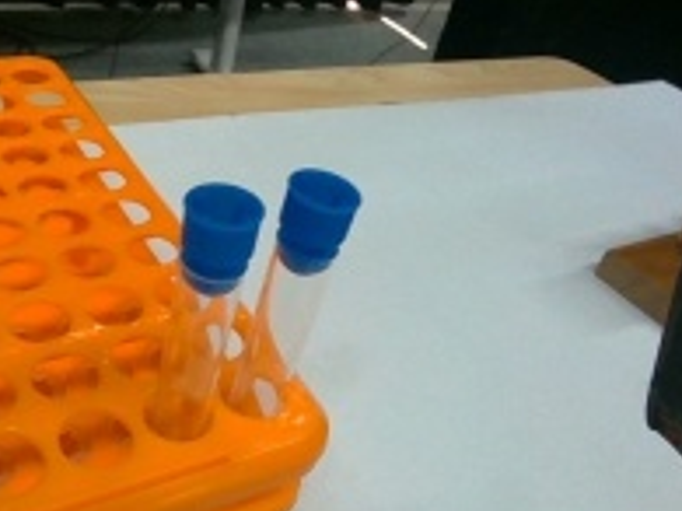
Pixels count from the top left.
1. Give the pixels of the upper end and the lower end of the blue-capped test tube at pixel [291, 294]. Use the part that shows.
[333, 174] and [248, 415]
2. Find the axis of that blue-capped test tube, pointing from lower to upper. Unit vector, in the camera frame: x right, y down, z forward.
(0.28, -0.72, -0.64)
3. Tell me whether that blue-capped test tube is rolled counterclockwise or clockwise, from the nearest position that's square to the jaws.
clockwise
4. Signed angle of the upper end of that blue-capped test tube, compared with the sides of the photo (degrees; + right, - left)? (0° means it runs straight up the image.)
19
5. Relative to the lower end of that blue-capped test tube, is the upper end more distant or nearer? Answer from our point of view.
nearer
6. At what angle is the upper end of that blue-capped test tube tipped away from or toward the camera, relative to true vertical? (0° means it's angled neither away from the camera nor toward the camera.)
toward by 6 degrees
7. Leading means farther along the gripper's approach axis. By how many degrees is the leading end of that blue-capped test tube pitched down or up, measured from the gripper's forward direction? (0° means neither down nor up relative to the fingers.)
down by 64 degrees
